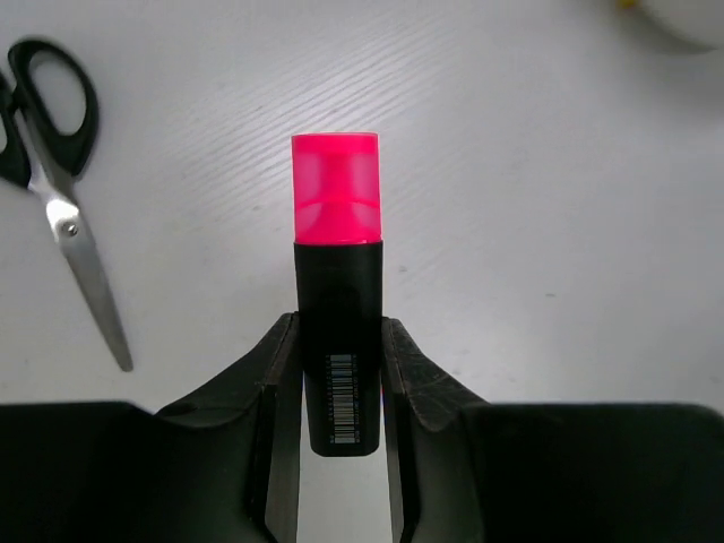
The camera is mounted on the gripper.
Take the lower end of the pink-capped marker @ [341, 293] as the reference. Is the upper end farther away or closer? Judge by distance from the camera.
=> closer
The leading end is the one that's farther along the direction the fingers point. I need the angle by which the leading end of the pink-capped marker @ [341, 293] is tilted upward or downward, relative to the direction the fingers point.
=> up by 48°
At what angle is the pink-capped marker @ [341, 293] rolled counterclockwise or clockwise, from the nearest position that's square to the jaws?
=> 0°
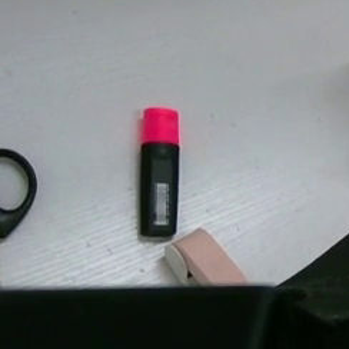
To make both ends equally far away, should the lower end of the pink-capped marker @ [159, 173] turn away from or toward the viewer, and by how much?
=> turn it away from the viewer by 24°
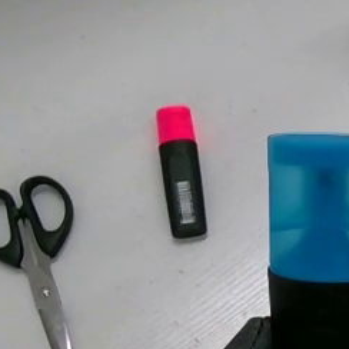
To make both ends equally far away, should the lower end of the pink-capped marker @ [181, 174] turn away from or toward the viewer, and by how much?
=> turn it away from the viewer by 32°
